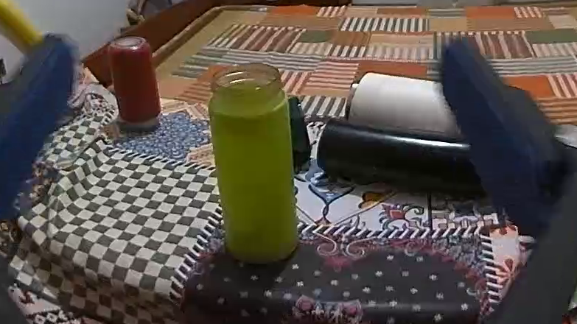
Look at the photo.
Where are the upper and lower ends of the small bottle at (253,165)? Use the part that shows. (243,65) and (263,262)
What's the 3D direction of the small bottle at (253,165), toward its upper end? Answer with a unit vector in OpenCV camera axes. x=-0.06, y=-0.84, z=-0.54
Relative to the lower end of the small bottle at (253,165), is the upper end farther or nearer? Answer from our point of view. nearer
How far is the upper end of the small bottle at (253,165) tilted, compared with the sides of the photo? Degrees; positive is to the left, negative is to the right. 6
